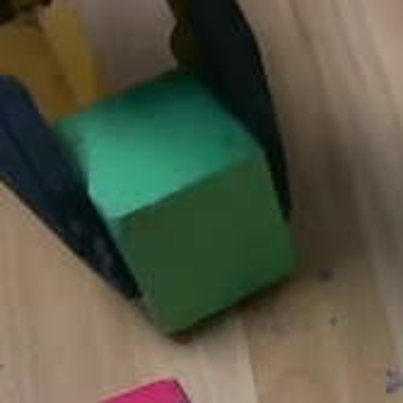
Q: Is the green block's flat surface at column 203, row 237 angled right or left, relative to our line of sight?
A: right
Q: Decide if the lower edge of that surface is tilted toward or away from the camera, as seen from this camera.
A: away from the camera
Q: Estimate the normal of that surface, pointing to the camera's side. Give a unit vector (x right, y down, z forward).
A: (0.37, 0.51, -0.78)
